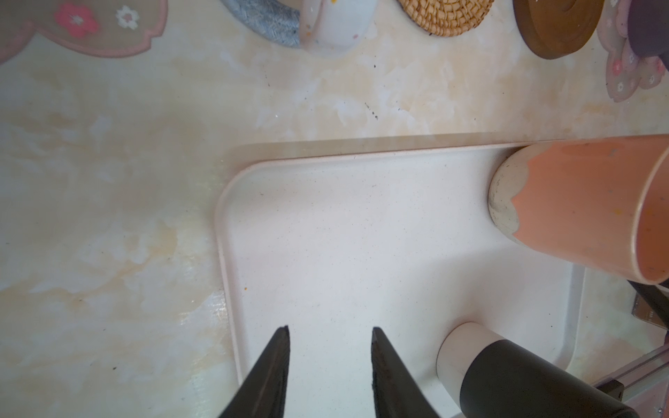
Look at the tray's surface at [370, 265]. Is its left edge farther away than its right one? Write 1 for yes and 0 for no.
0
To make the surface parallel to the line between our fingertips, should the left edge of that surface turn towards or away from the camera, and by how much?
Turn it 19 degrees away from the camera.
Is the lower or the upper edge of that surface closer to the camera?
Upper.
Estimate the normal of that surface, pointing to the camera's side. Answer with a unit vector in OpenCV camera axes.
x=0.34, y=0.16, z=-0.93
